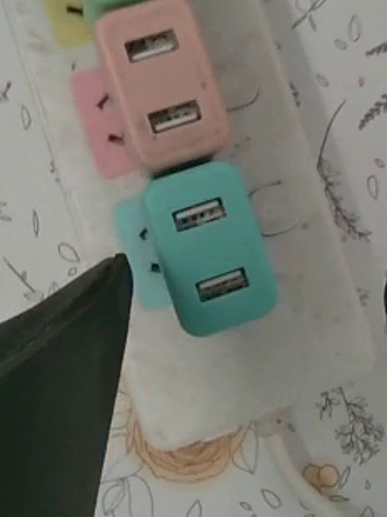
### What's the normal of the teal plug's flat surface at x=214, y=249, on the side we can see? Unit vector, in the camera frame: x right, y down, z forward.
[0.07, 0.06, -1.00]

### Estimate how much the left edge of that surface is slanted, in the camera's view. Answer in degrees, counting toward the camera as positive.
6

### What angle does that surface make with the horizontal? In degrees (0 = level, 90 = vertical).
1°

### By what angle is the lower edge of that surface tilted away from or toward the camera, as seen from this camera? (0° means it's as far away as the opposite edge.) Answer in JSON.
{"direction": "away", "degrees": 3}

